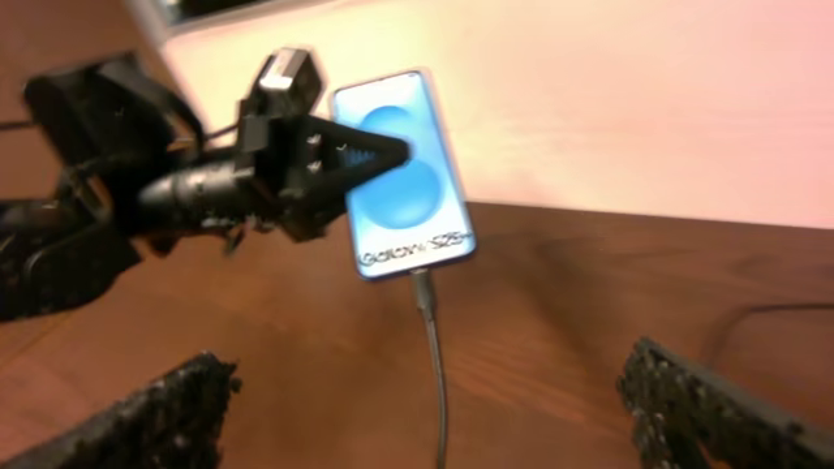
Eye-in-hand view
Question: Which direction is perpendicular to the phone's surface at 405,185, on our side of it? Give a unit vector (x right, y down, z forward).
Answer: (-0.10, -0.37, -0.92)

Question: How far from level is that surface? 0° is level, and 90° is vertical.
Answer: 31°

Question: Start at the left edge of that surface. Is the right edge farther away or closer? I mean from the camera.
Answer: closer

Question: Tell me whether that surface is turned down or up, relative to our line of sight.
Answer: up

